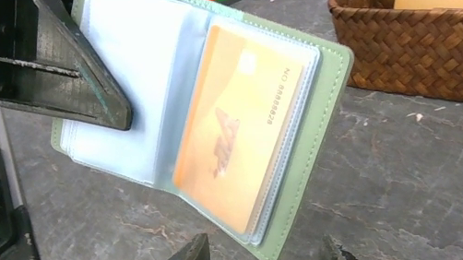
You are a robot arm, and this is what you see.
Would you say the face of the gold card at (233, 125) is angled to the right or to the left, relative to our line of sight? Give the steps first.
Normal (right, down, forward): x=-0.66, y=0.01, z=-0.75
Result: to the left
